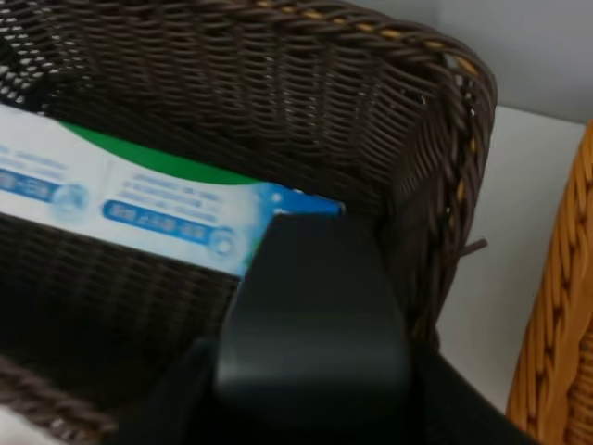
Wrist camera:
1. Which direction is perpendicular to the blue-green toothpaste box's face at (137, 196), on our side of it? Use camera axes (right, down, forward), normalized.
x=0.13, y=-0.14, z=-0.98
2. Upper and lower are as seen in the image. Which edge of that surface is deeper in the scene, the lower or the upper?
The upper edge
